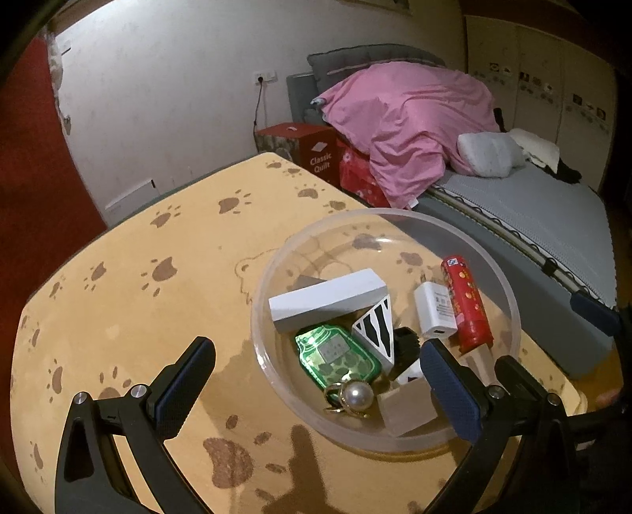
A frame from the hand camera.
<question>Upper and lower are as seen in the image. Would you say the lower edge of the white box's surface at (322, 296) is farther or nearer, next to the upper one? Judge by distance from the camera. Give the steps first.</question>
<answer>Normal (right, down, forward): (-0.15, -0.83, -0.54)
Result: Nearer.</answer>
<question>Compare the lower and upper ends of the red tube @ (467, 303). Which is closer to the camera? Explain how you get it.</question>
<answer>Ends: upper (452, 255); lower (478, 351)
Axis, lower to upper (right, down, forward): (0.06, -0.76, 0.65)
Result: Lower.</answer>
